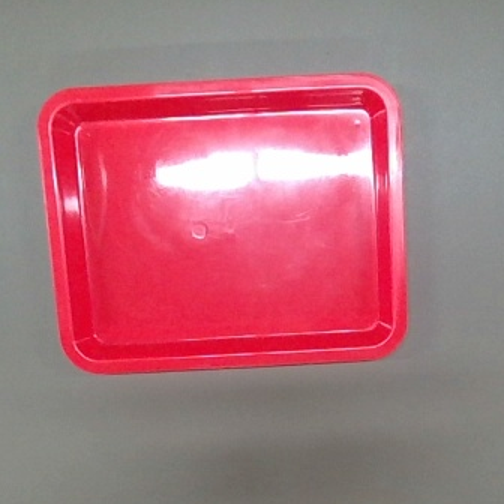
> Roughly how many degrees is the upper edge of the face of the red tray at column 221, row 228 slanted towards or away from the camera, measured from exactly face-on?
Away from the camera by 2°.
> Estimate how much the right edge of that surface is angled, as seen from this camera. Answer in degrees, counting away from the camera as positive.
-7
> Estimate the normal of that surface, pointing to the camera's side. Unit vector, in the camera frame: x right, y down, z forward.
x=-0.07, y=0.01, z=-1.00
